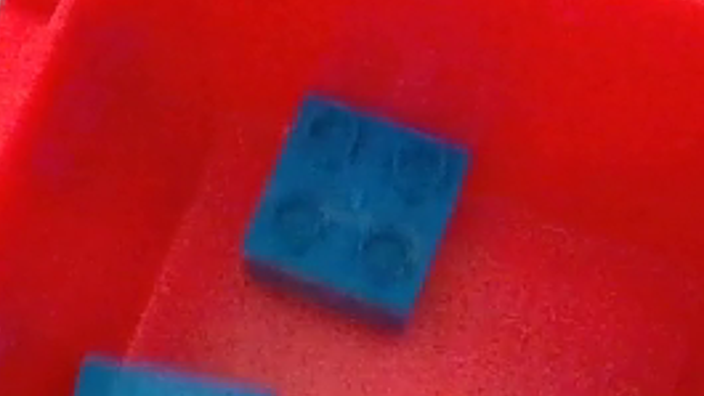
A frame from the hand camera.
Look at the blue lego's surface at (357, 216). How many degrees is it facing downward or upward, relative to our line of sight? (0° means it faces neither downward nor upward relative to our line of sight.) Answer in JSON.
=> {"direction": "up", "degrees": 16}
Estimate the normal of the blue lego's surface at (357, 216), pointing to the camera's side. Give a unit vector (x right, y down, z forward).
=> x=0.03, y=-0.29, z=-0.96
